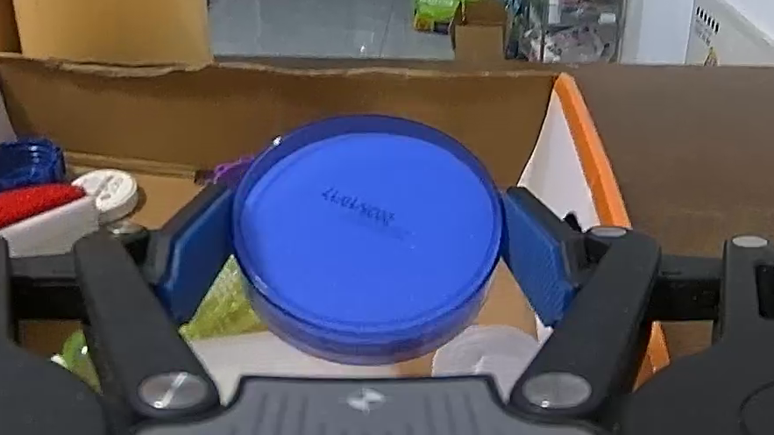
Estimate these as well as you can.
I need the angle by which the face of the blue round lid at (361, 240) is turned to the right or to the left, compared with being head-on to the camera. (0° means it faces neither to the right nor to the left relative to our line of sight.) 3 degrees right.
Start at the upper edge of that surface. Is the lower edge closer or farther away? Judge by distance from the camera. Closer.
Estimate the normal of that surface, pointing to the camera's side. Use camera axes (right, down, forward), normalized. [0.07, -0.64, -0.77]
